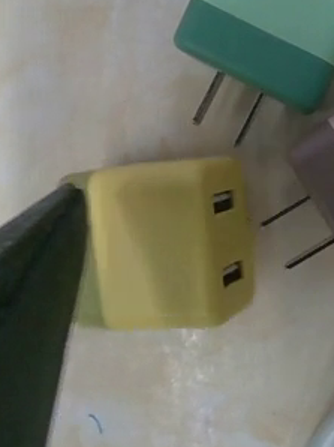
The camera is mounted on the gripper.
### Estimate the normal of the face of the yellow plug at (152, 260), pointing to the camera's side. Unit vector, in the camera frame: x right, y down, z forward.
(-0.33, 0.14, -0.93)

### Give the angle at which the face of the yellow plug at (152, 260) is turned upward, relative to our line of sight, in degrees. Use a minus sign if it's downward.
-12

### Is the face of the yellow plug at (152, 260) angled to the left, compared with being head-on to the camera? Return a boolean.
true

